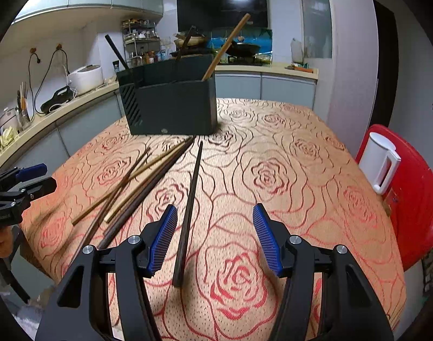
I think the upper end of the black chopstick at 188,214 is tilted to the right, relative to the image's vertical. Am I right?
yep
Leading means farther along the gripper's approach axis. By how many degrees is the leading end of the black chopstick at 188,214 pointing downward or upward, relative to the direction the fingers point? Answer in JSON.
{"direction": "up", "degrees": 22}
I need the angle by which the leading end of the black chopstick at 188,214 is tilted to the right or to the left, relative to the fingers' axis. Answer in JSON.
{"direction": "right", "degrees": 2}
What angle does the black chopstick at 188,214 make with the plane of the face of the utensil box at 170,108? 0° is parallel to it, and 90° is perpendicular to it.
80 deg
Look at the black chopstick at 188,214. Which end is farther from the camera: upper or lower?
upper
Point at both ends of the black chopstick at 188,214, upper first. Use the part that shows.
202,141 and 177,287
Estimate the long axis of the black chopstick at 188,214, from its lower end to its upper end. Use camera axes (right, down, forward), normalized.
[0.02, -0.62, 0.79]
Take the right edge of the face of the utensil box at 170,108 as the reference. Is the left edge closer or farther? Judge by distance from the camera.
farther
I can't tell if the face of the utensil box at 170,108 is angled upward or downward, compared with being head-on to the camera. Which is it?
down
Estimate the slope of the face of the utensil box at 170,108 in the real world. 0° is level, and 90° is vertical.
88 deg
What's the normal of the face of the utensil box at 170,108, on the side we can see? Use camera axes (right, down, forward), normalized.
[-0.19, 0.64, -0.75]
